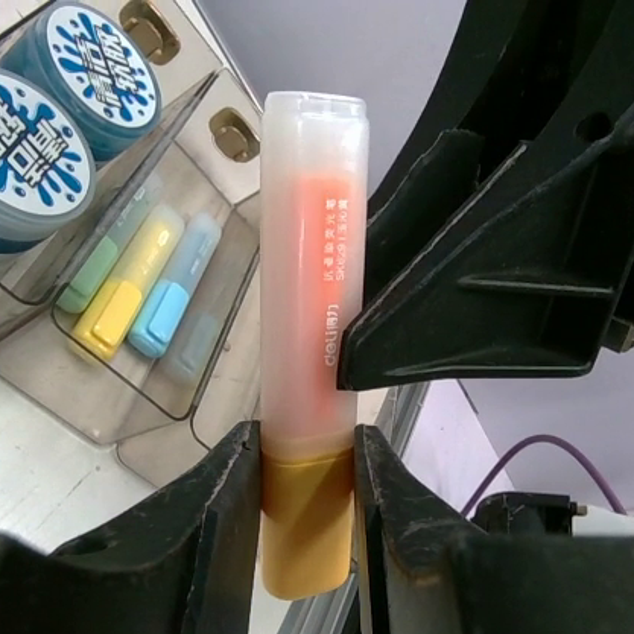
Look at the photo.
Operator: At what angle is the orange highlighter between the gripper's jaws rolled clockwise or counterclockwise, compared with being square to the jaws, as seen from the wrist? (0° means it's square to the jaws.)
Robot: CW by 2°.
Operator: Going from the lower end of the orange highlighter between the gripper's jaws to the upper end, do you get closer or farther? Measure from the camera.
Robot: Closer.
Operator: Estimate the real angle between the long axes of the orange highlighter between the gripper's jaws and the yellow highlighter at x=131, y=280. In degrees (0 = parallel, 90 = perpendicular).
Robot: 58°.
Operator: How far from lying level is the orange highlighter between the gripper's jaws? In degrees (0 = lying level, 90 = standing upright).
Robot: 25°.
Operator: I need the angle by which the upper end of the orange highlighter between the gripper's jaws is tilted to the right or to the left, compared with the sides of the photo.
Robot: Right by 1°.
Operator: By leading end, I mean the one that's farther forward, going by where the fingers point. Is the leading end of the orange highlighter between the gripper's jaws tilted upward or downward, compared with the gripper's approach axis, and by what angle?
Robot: Up by 53°.
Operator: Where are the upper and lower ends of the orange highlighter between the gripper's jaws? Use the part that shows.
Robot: x=317, y=93 and x=304, y=598
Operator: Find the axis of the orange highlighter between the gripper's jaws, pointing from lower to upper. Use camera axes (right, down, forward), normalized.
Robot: (0.03, -0.99, -0.16)
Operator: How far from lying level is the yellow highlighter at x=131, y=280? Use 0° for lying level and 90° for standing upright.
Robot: 4°.
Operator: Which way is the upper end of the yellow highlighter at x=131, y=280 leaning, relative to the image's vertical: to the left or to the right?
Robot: Right.
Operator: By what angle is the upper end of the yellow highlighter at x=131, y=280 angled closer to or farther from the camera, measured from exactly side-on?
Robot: Farther by 45°.
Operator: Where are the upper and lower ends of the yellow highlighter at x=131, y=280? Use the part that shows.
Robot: x=173, y=209 and x=89, y=352
